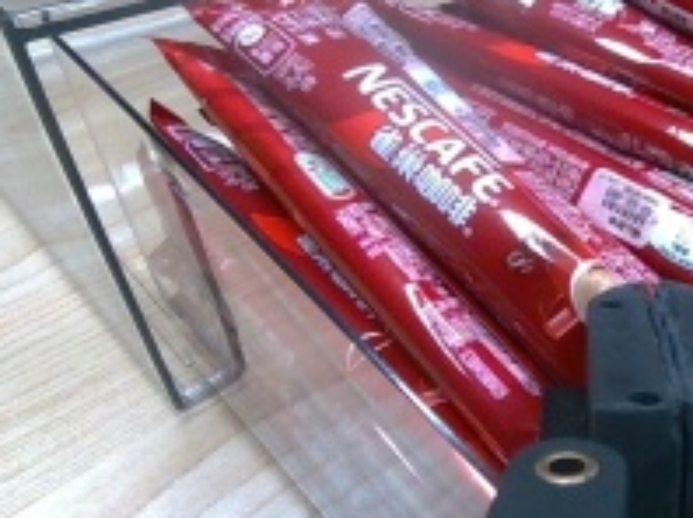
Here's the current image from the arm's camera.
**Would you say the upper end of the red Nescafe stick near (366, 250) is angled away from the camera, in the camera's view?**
yes

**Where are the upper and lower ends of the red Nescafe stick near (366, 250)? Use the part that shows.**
(168, 32) and (536, 436)

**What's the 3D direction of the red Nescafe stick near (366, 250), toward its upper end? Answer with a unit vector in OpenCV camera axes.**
x=-0.53, y=-0.62, z=0.58

